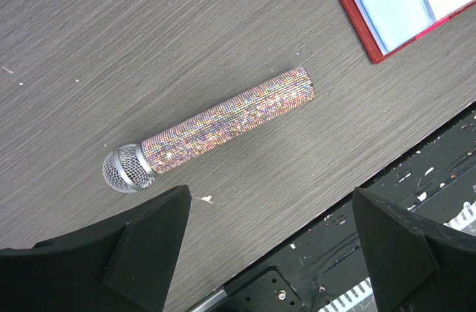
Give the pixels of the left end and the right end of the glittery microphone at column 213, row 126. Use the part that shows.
column 105, row 180 and column 309, row 78
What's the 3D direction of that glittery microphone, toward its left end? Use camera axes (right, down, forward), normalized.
[-0.89, 0.46, 0.06]
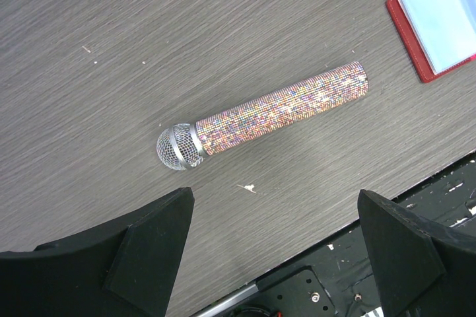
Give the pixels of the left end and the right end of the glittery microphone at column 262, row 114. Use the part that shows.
column 158, row 155 and column 365, row 74
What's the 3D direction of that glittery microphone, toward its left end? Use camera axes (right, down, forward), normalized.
[-0.92, 0.37, 0.14]
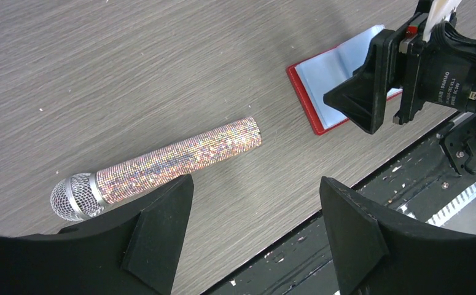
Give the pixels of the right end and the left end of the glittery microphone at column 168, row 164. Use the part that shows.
column 258, row 128 and column 53, row 209
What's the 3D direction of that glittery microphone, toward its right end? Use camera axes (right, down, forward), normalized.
[0.91, -0.37, 0.17]
